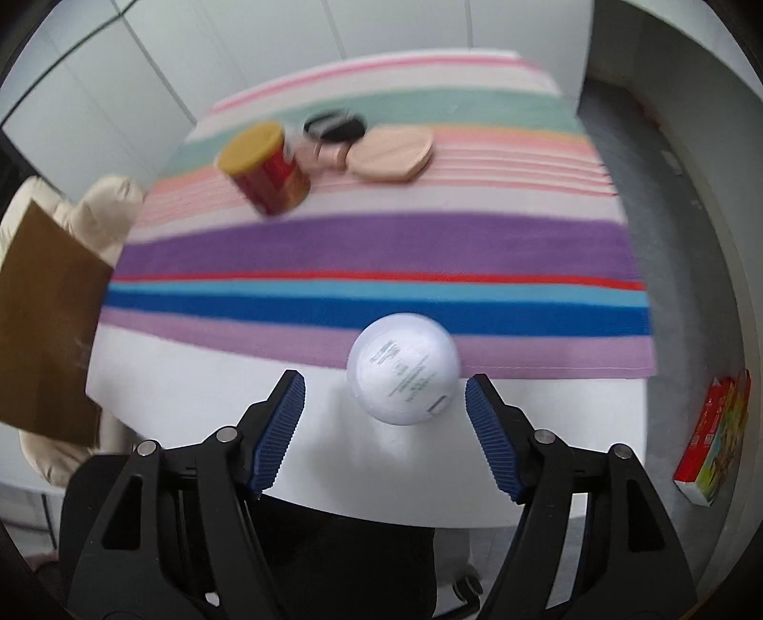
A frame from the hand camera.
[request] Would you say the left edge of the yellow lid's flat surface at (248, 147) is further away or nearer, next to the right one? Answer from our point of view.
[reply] further away
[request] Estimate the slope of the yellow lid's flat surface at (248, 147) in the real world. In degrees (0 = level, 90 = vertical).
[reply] 1 degree
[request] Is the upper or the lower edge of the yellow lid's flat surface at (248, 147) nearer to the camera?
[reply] lower
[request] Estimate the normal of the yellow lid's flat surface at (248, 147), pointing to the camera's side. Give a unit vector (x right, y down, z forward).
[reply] (-0.20, -0.32, -0.93)
